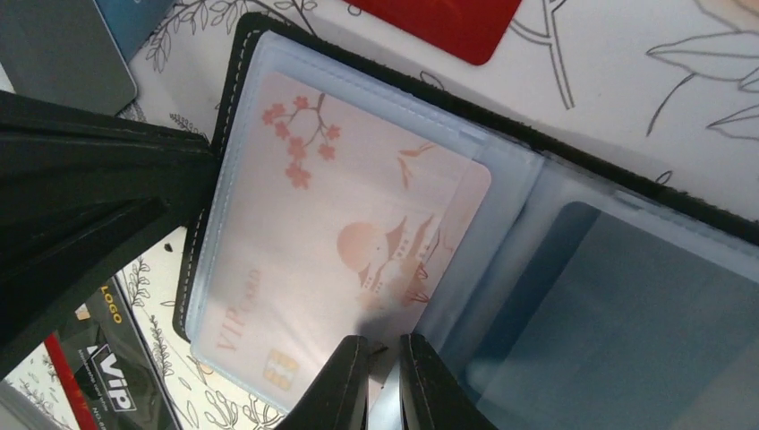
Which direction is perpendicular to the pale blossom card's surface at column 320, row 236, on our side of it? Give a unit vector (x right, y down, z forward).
x=-0.36, y=0.23, z=-0.90
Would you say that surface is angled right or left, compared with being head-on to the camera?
Left.
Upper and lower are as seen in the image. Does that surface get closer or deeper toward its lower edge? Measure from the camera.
Deeper.
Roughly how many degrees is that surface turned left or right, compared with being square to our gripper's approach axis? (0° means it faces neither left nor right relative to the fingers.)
Left by 19 degrees.
